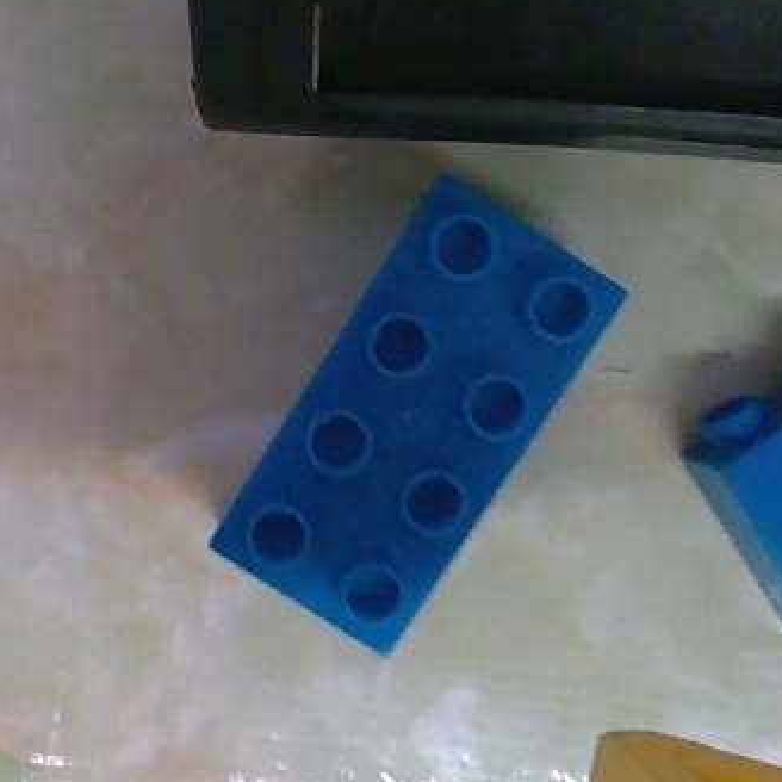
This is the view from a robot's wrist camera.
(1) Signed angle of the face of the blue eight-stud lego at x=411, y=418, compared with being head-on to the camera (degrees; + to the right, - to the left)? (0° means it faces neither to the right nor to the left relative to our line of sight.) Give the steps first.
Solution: Normal (right, down, forward): x=0.10, y=0.06, z=-0.99
Result: 7
